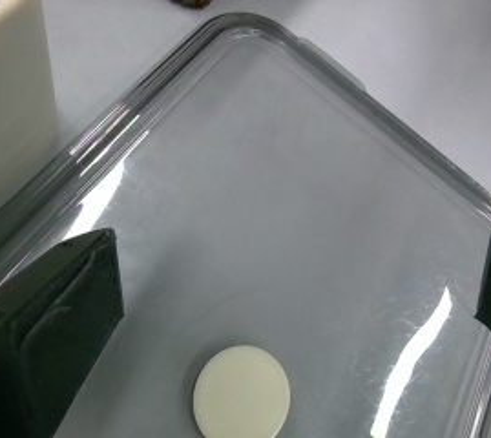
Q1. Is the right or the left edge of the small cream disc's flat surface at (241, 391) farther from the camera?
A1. The right edge

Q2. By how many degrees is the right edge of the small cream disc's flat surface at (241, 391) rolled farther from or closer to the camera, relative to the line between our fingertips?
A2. Farther from the camera by 19°

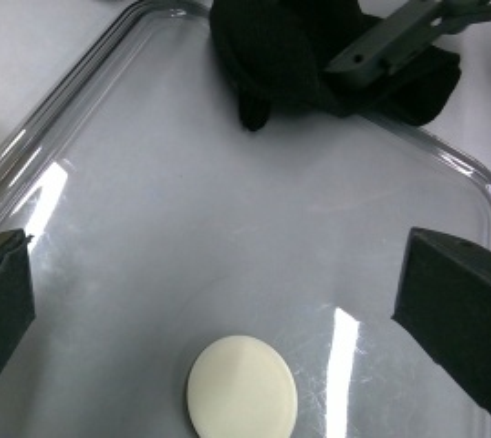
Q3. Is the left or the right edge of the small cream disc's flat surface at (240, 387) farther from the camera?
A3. The right edge

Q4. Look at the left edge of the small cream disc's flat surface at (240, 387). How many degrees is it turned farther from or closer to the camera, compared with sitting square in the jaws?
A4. Closer to the camera by 15°

